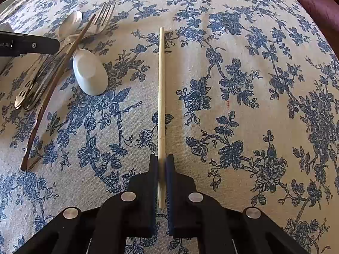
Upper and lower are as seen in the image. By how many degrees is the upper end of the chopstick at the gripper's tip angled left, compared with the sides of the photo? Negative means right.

0

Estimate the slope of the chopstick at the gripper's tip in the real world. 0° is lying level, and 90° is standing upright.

0°.

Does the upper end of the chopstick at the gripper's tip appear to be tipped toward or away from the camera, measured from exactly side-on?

Away.

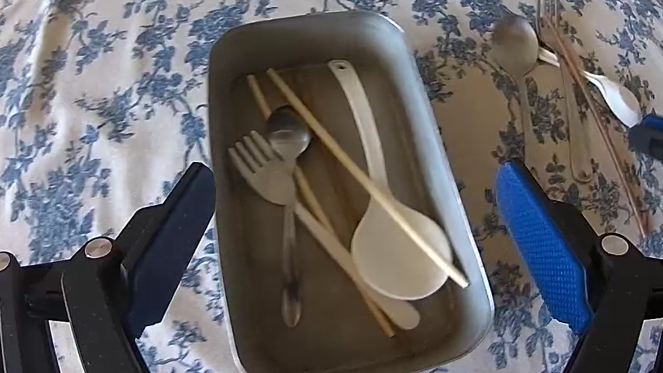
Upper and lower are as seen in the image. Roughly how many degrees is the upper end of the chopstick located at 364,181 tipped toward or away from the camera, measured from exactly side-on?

Away by 22°.

